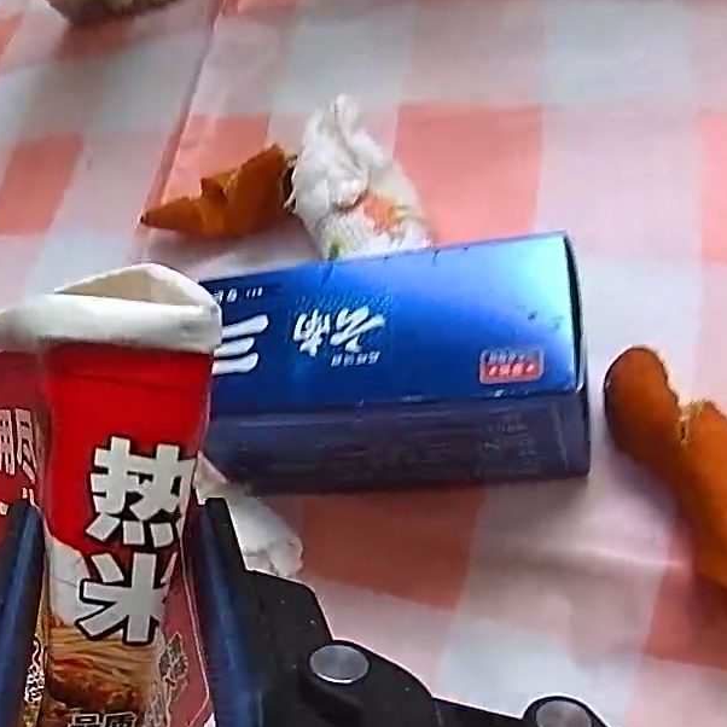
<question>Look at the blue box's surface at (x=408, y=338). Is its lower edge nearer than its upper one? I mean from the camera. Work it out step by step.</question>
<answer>Normal (right, down, forward): (-0.32, -0.35, -0.88)
Result: yes</answer>
